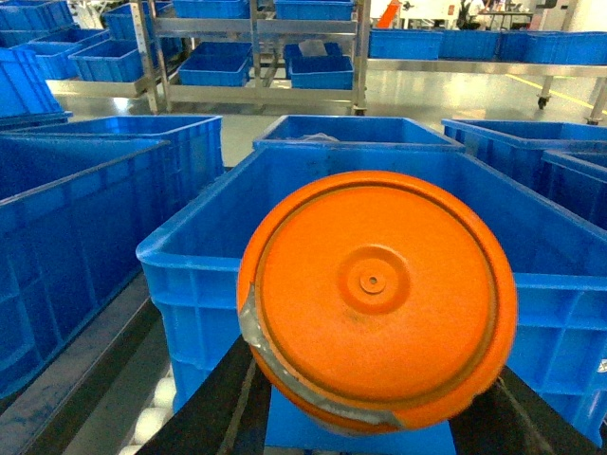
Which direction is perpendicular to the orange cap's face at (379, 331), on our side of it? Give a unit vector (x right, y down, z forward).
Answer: x=-0.07, y=-0.23, z=-0.97
